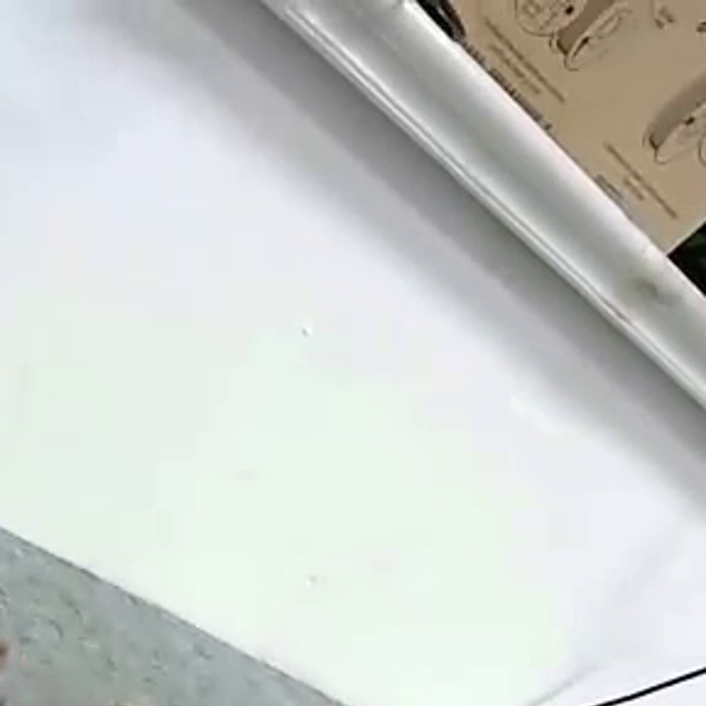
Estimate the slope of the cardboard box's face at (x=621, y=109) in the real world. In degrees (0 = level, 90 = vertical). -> 88 deg
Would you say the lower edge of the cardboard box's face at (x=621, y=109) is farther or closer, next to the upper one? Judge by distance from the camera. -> farther
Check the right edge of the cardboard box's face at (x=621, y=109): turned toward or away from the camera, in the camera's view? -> away from the camera
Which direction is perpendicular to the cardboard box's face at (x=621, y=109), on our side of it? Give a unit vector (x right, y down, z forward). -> (0.38, 0.48, -0.79)
